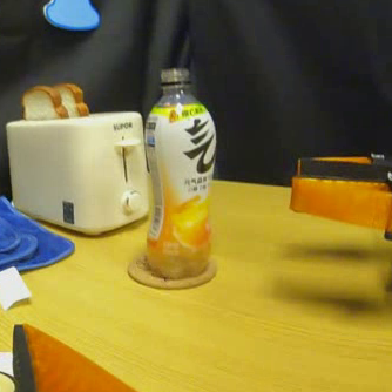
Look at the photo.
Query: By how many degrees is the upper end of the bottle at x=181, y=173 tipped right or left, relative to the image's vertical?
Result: left by 1°
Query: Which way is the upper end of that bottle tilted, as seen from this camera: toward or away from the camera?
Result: toward the camera
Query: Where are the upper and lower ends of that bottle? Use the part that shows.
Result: x=173, y=68 and x=176, y=278
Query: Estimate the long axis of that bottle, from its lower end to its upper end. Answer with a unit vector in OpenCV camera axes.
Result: [0.01, -0.97, -0.23]
